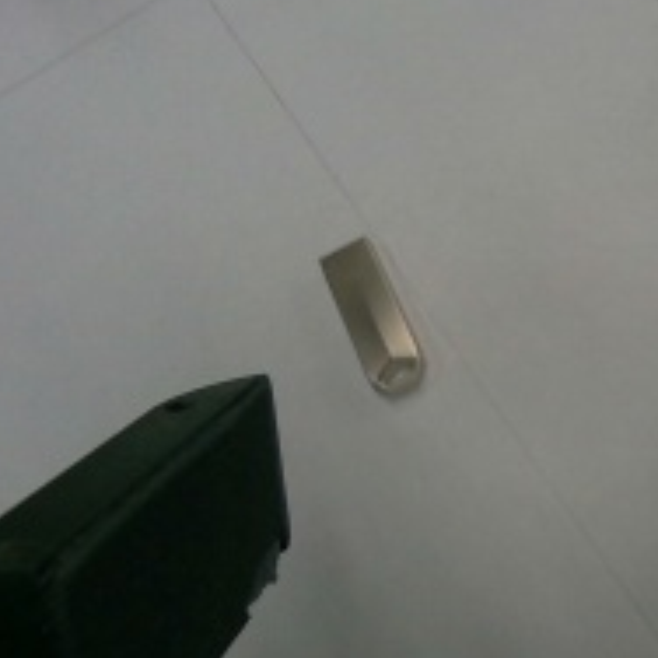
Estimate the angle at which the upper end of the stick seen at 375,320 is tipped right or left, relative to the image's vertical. 24° left
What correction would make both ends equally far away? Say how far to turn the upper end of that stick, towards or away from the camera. Turn it 25° towards the camera
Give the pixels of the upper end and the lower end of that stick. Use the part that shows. 342,245 and 407,393
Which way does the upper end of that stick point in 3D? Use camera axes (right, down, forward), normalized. x=-0.33, y=-0.84, z=0.44
